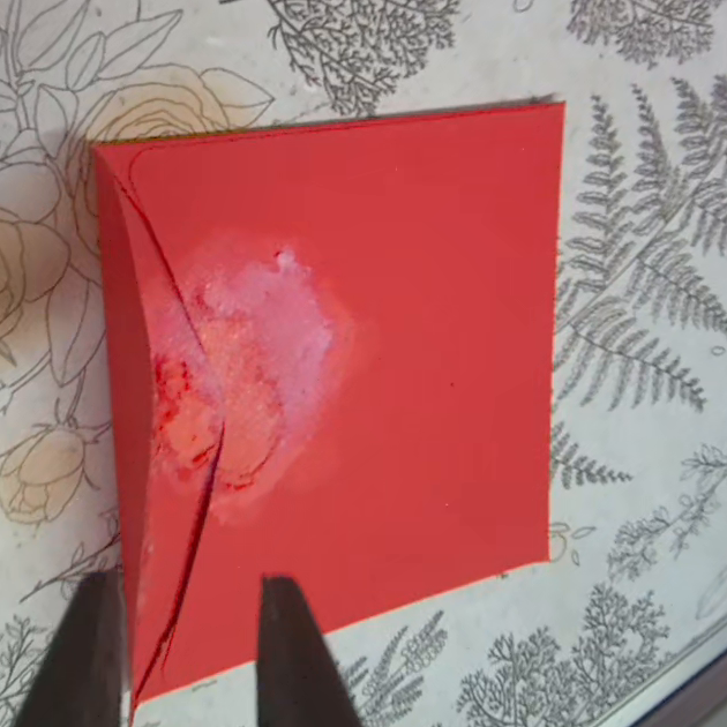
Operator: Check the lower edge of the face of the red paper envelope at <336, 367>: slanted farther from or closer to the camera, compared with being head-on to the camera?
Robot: Farther from the camera
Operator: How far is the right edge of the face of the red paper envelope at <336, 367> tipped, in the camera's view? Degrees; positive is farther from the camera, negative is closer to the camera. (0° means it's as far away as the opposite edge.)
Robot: 32
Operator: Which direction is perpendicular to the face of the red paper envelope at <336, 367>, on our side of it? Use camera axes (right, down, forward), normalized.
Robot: x=0.53, y=0.33, z=-0.78
